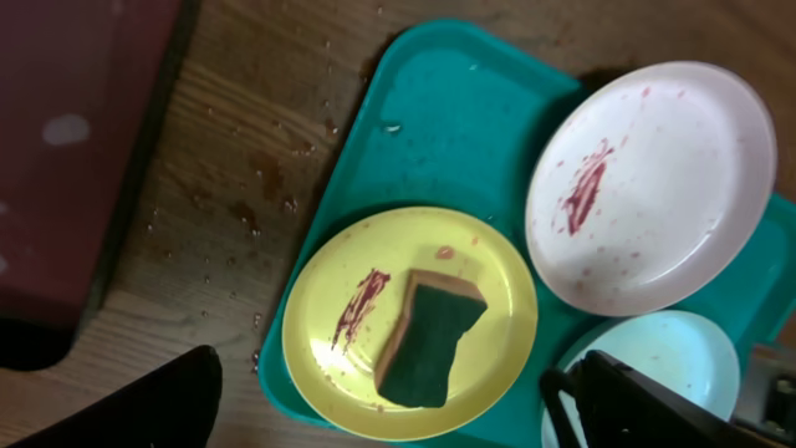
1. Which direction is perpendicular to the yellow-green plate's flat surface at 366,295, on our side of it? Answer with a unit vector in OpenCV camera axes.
[0.14, 0.24, -0.96]
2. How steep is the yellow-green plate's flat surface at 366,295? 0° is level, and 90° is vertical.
1 deg
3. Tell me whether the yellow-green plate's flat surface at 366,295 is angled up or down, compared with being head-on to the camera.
down
